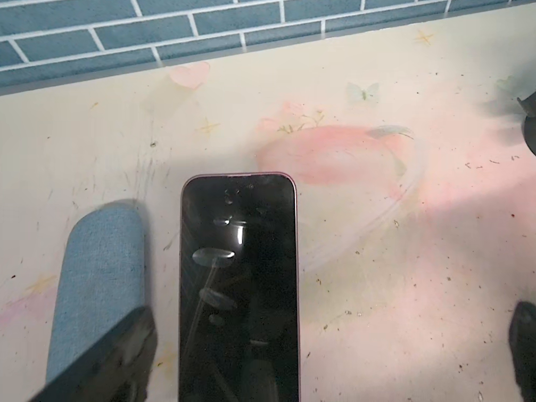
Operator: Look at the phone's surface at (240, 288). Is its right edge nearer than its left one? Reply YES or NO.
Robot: YES
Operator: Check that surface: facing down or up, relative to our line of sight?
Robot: Down.
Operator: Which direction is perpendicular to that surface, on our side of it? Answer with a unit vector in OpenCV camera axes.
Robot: x=-0.09, y=0.09, z=-0.99
